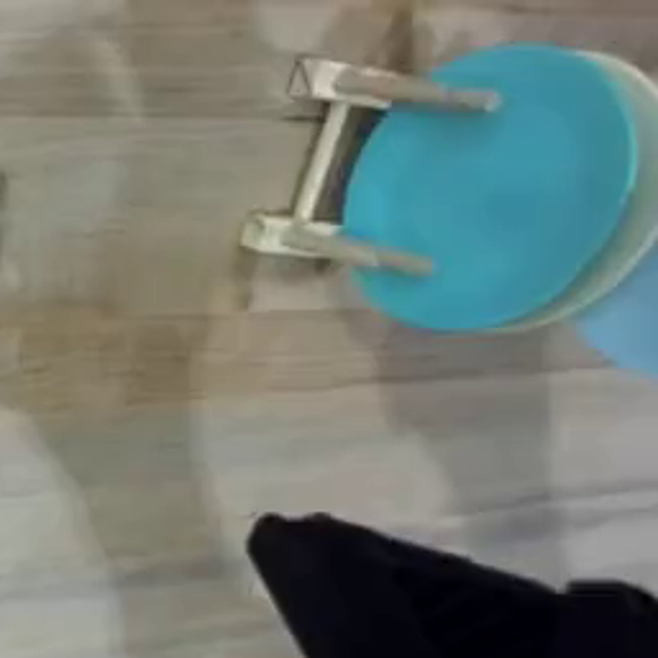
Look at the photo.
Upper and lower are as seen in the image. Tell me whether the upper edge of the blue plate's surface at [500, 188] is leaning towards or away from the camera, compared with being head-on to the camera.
away from the camera
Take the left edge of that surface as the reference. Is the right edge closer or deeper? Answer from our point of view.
closer
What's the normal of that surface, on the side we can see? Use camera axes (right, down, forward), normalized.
(-0.56, -0.07, -0.82)
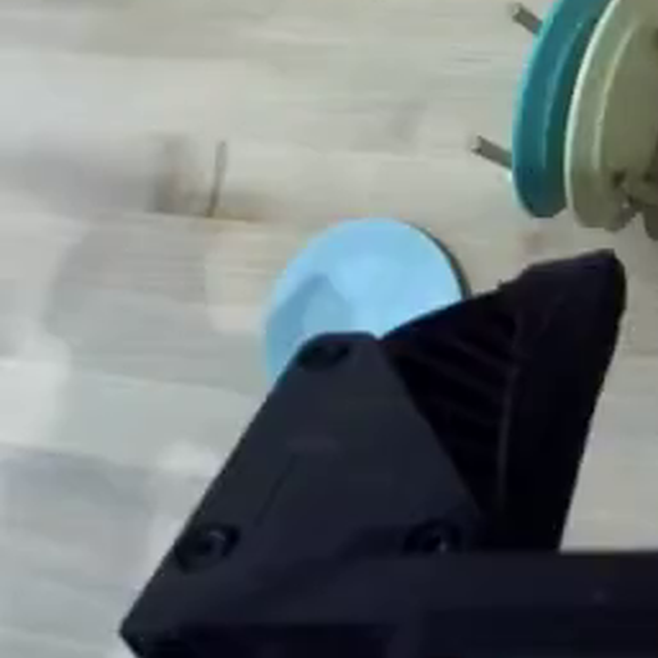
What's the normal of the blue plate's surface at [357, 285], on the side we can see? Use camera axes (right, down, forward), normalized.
(-0.62, -0.03, -0.78)
